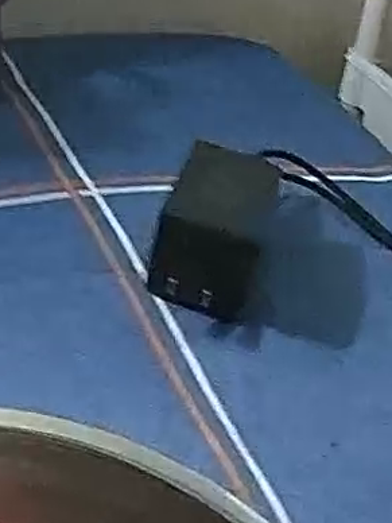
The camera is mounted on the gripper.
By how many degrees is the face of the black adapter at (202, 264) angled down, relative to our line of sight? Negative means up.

33

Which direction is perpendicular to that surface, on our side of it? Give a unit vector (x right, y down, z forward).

(-0.17, 0.53, -0.83)

